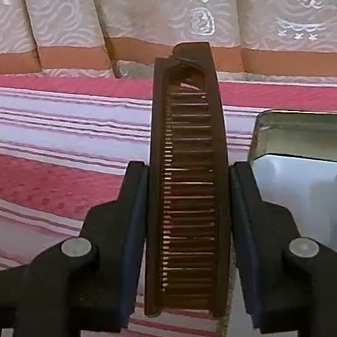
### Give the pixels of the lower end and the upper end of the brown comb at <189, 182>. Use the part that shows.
<189, 320> and <189, 42>

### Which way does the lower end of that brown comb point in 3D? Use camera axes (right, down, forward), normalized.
x=-0.03, y=0.89, z=-0.45

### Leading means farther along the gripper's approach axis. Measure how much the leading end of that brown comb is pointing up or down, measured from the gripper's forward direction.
35° up.

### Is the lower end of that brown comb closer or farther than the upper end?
Closer.

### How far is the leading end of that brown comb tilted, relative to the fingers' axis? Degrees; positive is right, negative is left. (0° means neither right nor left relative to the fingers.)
0

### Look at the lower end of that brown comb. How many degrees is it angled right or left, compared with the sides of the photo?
0°.

